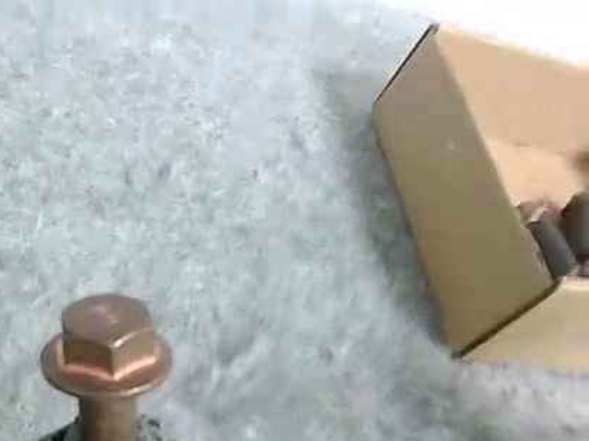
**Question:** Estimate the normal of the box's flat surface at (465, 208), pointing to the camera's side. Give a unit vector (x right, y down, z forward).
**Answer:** (-0.87, -0.18, -0.46)

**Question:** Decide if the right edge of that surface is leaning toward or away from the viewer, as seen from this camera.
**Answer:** toward the viewer

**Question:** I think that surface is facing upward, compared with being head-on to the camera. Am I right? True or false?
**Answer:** true

